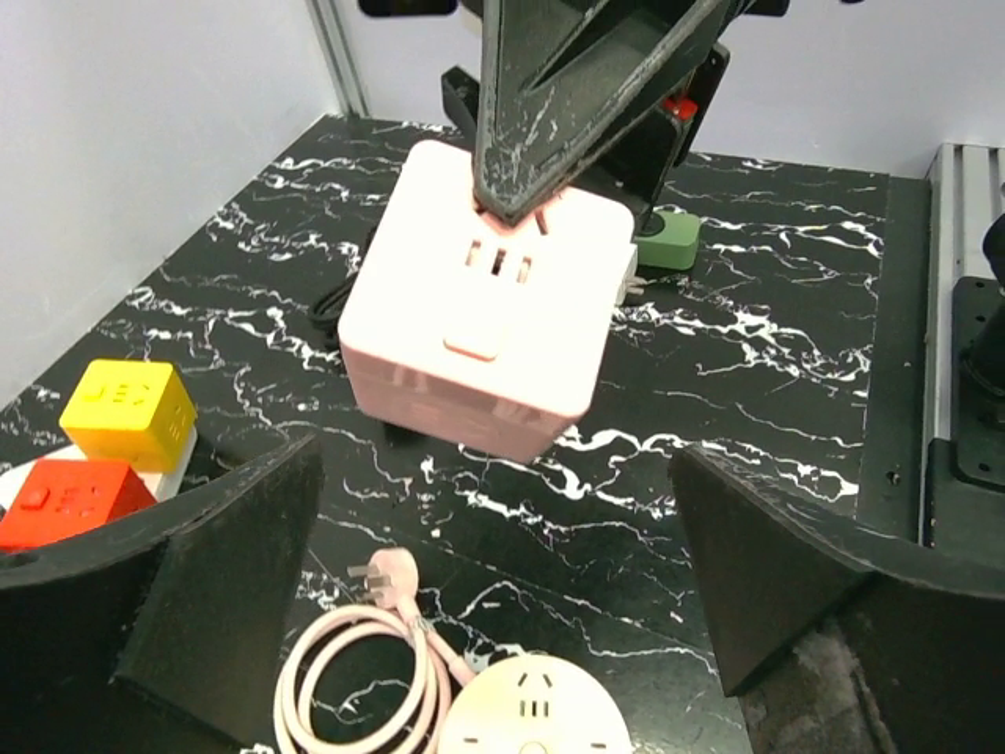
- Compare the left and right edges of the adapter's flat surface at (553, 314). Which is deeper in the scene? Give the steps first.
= Normal (right, down, forward): (0.11, -0.28, -0.95)
Result: right
